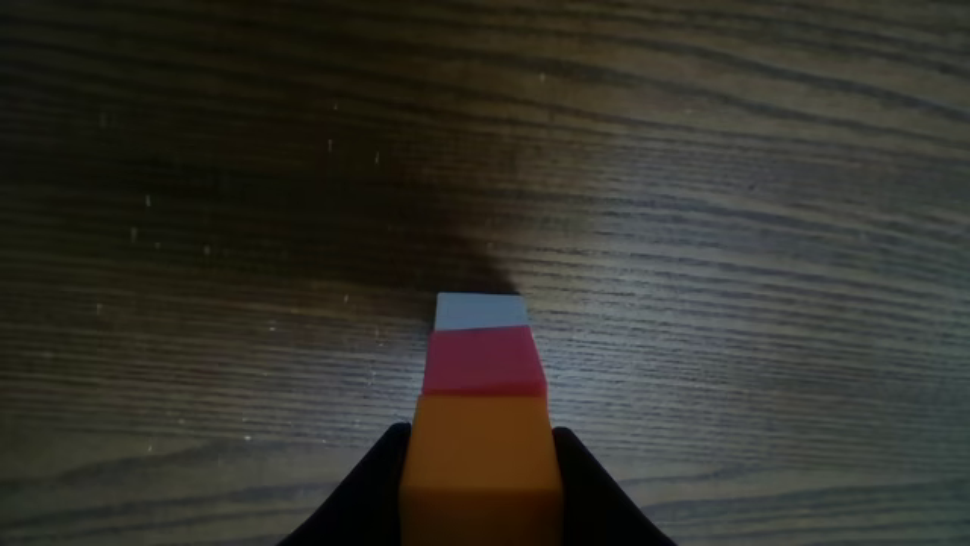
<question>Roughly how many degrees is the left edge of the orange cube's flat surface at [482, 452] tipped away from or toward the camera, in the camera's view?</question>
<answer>0°</answer>
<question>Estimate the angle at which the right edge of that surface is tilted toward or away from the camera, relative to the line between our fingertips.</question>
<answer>0°</answer>
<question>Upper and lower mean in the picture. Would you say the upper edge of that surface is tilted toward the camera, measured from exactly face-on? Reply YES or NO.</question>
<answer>NO</answer>
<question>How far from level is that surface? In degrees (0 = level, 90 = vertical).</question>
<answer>85°</answer>
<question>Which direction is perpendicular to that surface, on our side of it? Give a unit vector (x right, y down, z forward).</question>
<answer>[0.00, -0.92, -0.39]</answer>
